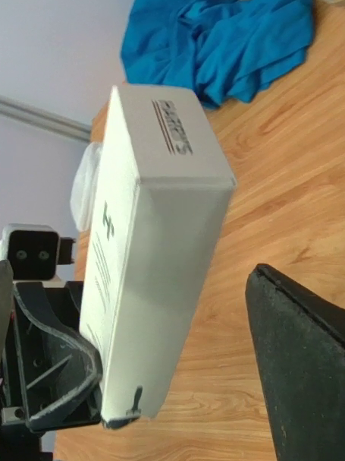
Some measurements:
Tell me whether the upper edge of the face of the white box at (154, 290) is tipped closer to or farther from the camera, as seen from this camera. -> Closer to the camera.
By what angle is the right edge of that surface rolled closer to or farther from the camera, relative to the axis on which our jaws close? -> 6 degrees farther from the camera.
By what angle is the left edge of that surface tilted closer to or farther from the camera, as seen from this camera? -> 11 degrees closer to the camera.
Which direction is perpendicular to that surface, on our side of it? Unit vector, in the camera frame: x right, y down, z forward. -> [0.16, 0.64, -0.75]
